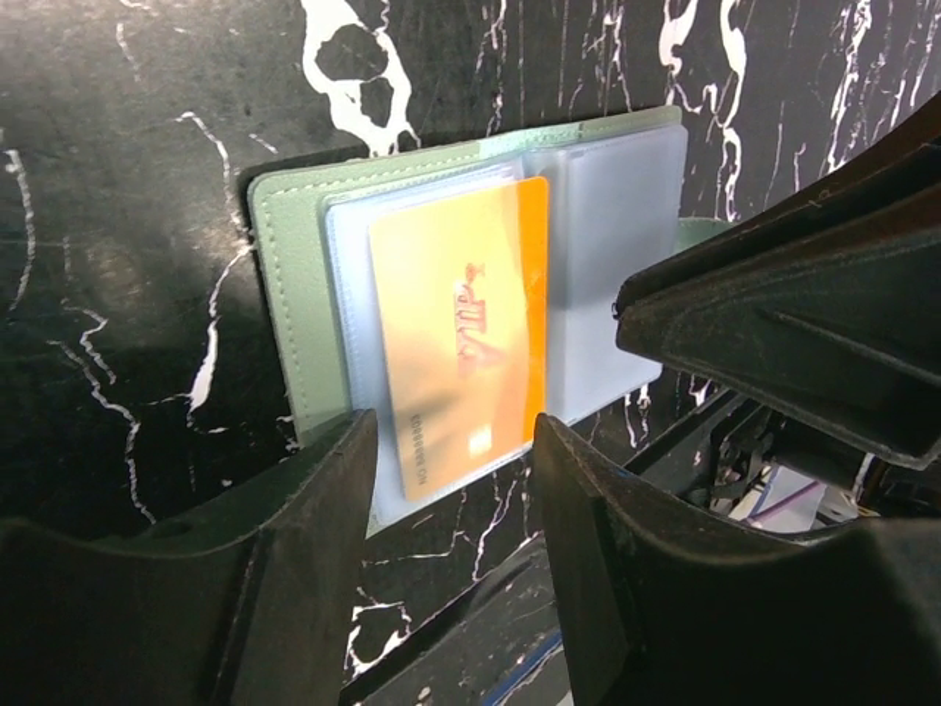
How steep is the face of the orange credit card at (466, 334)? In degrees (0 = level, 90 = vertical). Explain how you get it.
Normal (right, down, forward): x=0.61, y=0.33, z=-0.72
Up: x=0.67, y=0.32, z=-0.67
Result: 5 degrees
